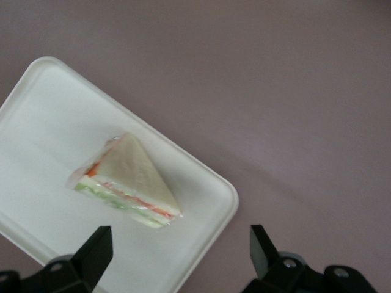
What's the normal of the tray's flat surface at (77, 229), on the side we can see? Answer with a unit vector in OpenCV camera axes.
[-0.06, -0.02, -1.00]

